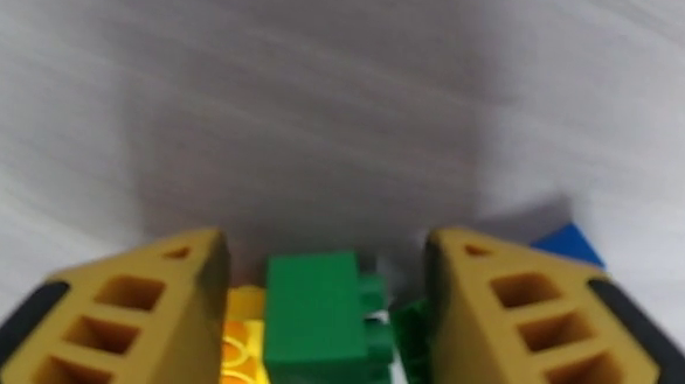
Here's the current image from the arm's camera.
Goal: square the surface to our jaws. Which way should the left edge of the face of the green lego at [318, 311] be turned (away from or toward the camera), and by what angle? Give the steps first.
Normal (right, down, forward): [-0.06, -0.83, -0.56]
Line between the fingertips: [1.00, -0.01, 0.06]
Result: Turn it toward the camera by 5°.
